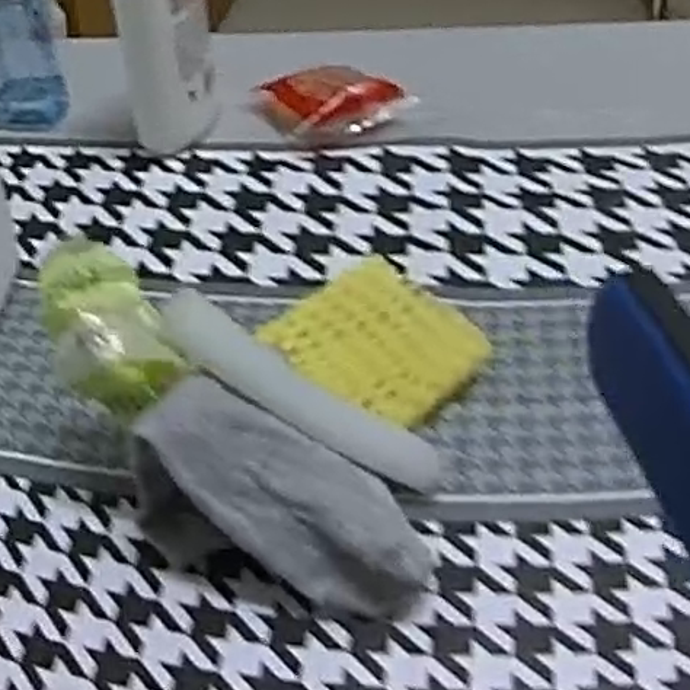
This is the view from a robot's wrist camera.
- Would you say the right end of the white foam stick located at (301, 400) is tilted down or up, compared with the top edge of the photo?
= Down.
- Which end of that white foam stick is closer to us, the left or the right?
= Left.
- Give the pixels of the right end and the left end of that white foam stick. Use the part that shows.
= (444, 484) and (161, 310)
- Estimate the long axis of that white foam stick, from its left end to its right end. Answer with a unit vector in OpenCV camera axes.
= [0.80, 0.53, 0.28]
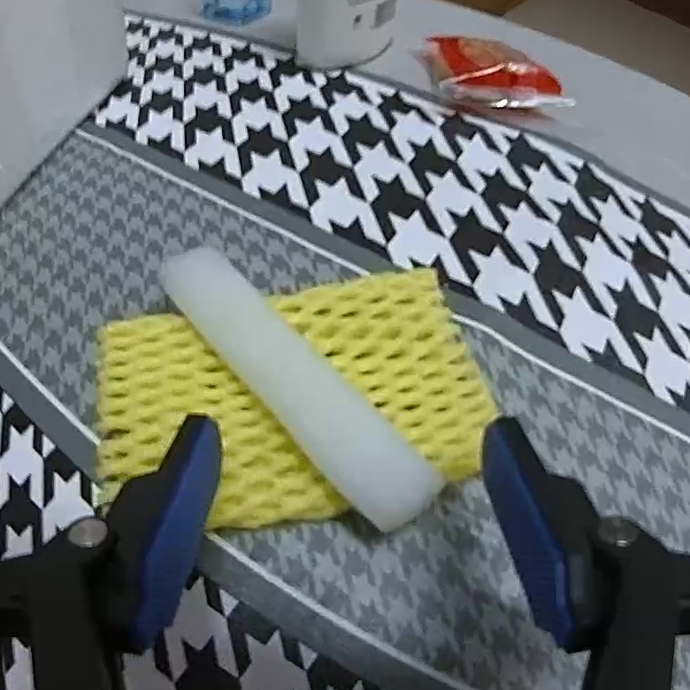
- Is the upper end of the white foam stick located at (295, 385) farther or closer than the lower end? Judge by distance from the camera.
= Farther.
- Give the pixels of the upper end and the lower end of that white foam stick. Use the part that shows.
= (176, 252) and (420, 511)
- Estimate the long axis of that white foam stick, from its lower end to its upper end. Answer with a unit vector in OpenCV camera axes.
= [-0.65, -0.61, 0.45]
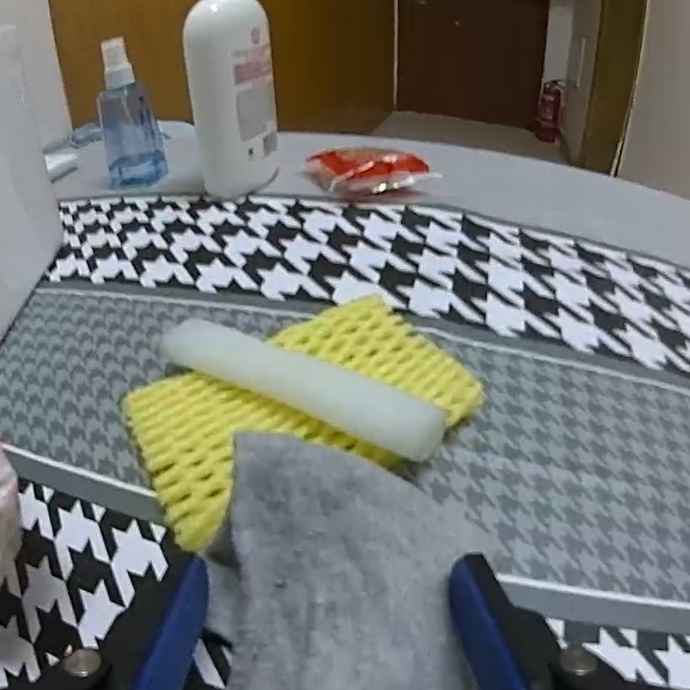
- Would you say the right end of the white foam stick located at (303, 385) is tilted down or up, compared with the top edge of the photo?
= Down.
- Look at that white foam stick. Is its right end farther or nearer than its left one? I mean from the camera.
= Nearer.
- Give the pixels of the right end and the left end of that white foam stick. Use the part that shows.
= (440, 440) and (165, 331)
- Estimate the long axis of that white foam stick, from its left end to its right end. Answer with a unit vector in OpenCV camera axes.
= [0.86, 0.30, -0.42]
